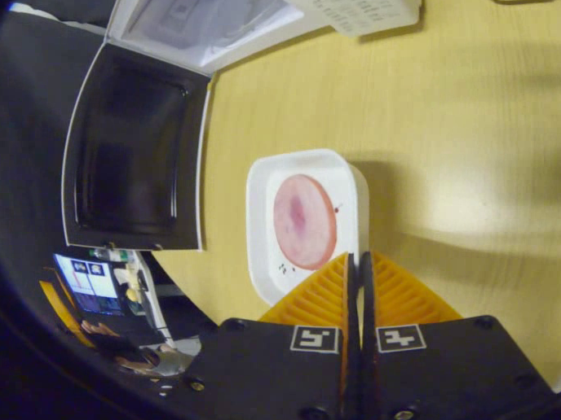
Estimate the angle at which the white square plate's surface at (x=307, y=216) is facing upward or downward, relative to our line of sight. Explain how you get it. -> Normal (right, down, forward): x=-0.78, y=0.03, z=-0.62
Result: down by 5°
